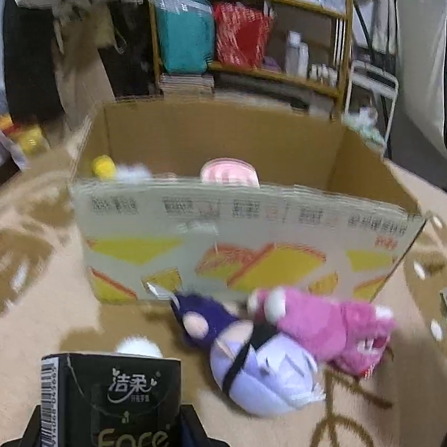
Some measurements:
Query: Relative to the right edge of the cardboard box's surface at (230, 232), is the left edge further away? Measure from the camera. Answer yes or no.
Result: no
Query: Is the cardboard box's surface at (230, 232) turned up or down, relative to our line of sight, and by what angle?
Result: down by 45 degrees
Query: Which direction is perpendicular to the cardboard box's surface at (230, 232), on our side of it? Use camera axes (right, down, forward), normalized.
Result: x=0.15, y=0.67, z=-0.72
